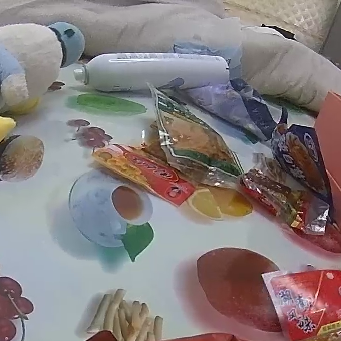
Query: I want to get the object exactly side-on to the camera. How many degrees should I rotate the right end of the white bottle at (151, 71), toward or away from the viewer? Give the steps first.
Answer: Ends: right (228, 73); left (73, 75)
Axis, left to right (right, down, forward): [0.93, -0.09, 0.36]
Result: Turn it 20° toward the viewer
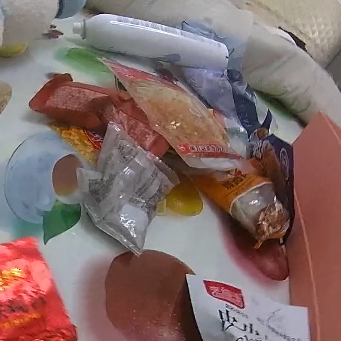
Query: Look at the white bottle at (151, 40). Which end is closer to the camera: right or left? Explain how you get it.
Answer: Ends: right (228, 60); left (72, 29)
Axis, left to right (right, down, forward): [0.93, 0.12, 0.36]
Result: Left
